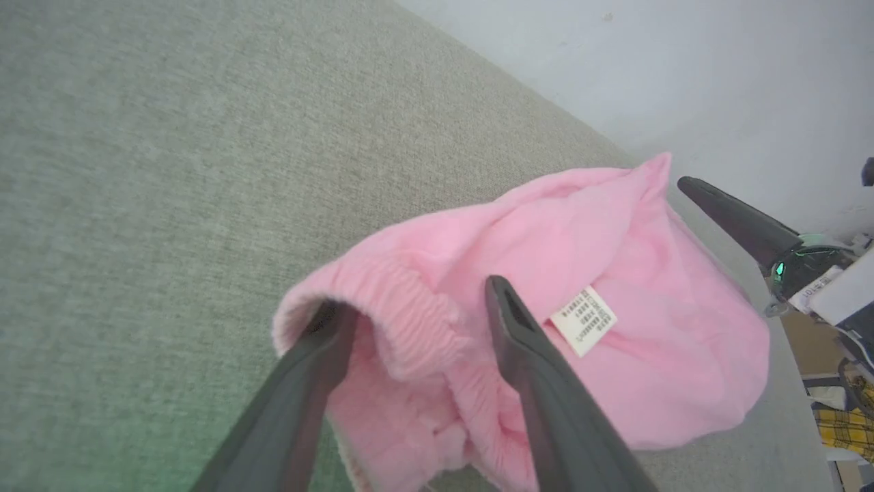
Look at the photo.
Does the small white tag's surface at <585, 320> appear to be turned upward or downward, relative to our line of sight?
Up

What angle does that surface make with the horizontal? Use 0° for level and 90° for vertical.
7 deg

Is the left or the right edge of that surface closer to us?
Left

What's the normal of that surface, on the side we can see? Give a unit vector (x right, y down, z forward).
[0.41, -0.38, -0.83]

